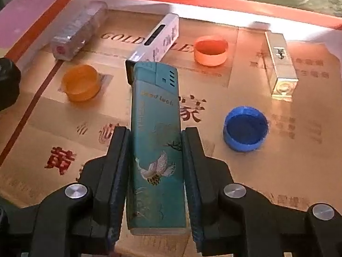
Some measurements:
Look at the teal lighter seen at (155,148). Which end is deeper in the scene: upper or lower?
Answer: Upper
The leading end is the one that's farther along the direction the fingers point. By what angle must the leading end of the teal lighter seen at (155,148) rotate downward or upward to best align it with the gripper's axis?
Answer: Turn it 32 degrees down
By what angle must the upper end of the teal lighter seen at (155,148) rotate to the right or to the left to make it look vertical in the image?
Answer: Turn it 2 degrees right
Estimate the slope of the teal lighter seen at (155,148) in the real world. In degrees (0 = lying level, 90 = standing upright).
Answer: 3 degrees
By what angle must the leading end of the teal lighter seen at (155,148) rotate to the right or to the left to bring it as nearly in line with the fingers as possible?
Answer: Turn it 2 degrees right
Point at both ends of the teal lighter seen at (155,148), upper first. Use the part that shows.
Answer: (152,60) and (158,235)
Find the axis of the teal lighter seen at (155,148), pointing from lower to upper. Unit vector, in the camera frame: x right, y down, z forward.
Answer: x=-0.06, y=-0.87, z=0.49
